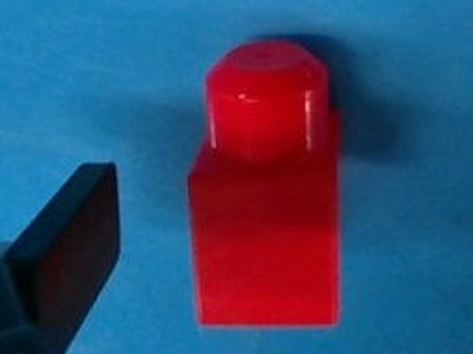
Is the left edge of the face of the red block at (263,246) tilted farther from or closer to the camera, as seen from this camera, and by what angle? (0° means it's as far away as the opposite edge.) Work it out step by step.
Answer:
Normal (right, down, forward): (-0.14, 0.50, -0.85)
Result: 7 degrees farther
